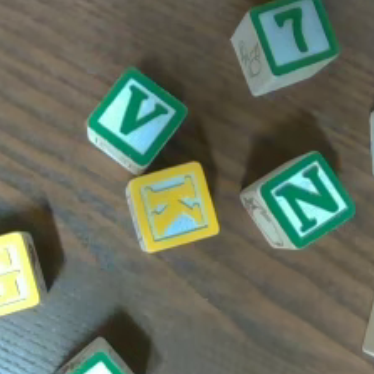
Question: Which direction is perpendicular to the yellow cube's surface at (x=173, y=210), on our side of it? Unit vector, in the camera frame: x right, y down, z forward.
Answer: x=0.15, y=-0.08, z=-0.98

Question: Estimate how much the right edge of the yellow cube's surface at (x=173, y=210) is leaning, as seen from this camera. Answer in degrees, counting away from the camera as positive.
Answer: 8

